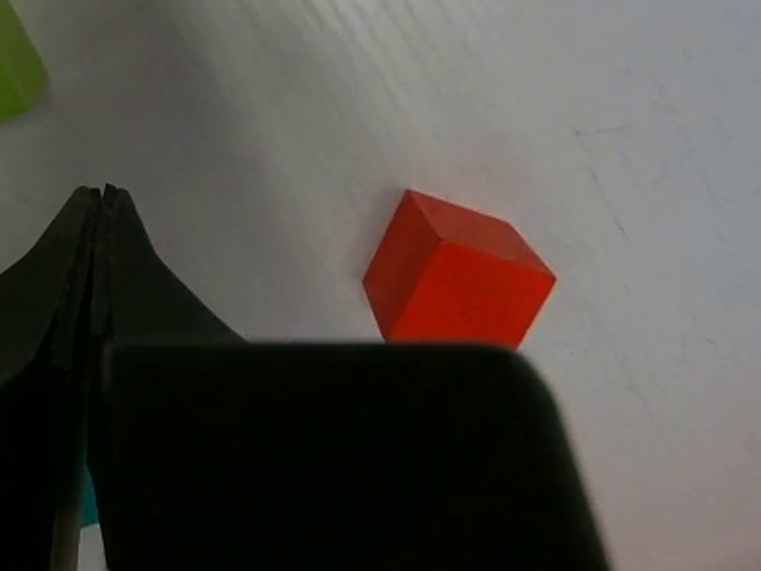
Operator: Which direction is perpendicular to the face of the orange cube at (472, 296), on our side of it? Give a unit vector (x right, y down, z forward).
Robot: (0.21, 0.46, -0.87)
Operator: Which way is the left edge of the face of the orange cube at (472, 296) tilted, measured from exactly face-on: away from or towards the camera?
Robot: Towards
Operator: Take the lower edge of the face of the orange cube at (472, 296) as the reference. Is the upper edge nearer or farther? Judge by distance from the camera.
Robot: Nearer
